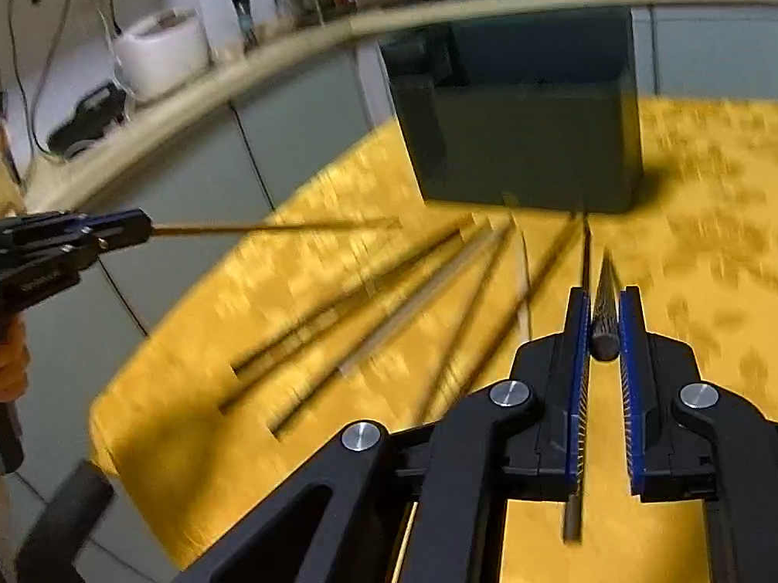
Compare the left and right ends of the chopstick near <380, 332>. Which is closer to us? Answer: left
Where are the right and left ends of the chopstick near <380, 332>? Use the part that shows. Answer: <494, 233> and <270, 432>
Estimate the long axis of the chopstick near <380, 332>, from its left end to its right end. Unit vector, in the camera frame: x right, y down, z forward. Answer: x=0.73, y=-0.59, z=0.34
